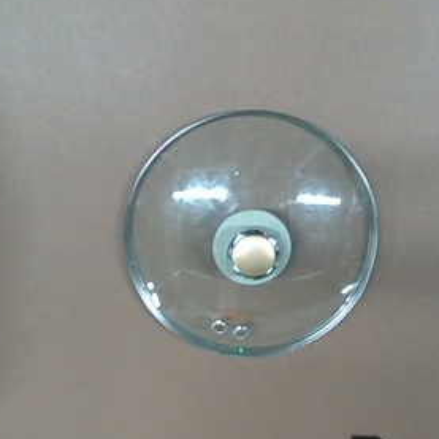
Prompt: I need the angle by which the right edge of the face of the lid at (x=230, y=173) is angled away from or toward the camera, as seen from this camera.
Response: 0 deg

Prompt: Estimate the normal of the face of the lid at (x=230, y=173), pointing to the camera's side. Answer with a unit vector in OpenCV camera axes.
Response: (-0.01, 0.18, -0.98)

